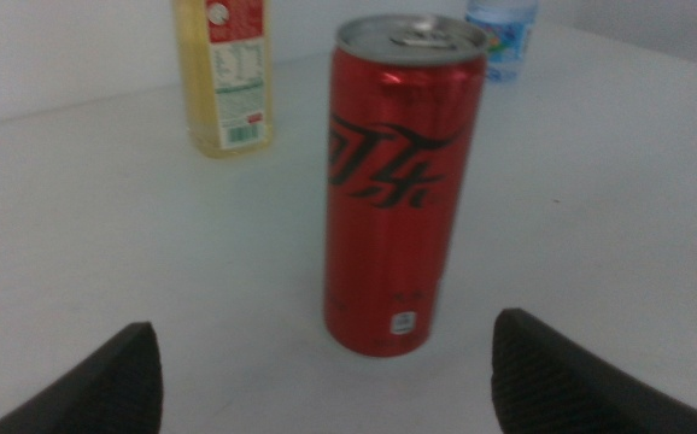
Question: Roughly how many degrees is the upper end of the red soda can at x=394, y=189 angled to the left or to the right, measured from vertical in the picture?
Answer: to the right by 7°

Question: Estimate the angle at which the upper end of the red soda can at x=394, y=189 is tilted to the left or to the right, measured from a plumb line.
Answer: to the right by 1°

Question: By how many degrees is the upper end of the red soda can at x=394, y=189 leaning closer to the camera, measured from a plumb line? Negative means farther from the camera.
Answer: 4

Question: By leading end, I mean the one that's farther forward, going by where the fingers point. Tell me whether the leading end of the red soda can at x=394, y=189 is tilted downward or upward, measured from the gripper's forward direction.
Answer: downward

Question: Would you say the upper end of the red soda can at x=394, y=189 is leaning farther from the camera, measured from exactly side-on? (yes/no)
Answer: no

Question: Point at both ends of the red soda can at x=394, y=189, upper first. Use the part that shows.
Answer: x=415, y=14 and x=373, y=356

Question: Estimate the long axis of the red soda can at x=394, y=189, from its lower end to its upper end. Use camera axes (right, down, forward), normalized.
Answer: x=0.05, y=-0.79, z=-0.61

